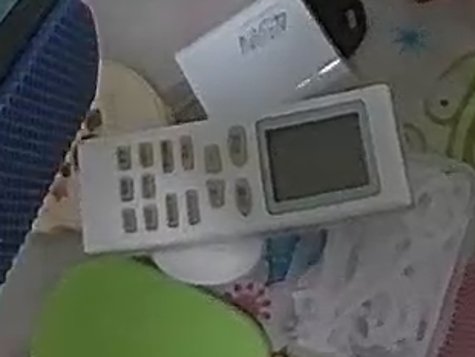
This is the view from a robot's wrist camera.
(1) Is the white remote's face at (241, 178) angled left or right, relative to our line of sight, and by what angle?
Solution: 20 deg left.
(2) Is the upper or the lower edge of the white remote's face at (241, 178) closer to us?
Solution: Lower.
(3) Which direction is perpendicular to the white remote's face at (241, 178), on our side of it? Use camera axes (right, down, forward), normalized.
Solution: (-0.34, -0.17, -0.92)
